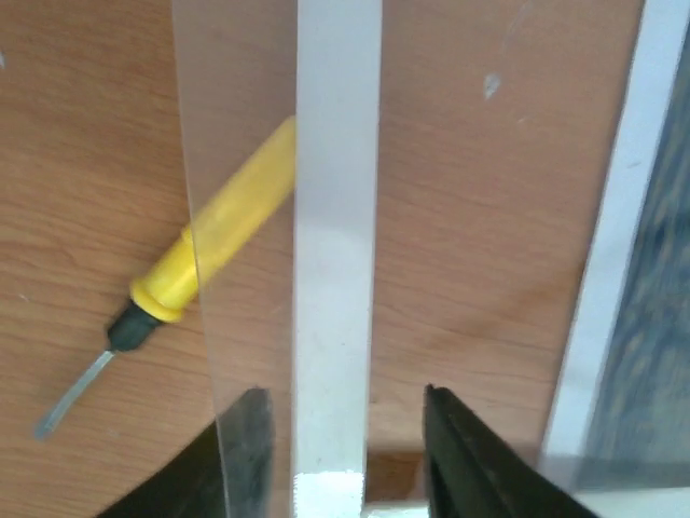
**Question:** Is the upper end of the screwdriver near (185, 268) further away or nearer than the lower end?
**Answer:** nearer

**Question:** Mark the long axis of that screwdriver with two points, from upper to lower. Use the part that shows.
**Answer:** (309, 132) and (33, 436)

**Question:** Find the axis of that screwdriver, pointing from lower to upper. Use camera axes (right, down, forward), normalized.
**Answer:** (0.70, -0.65, -0.29)

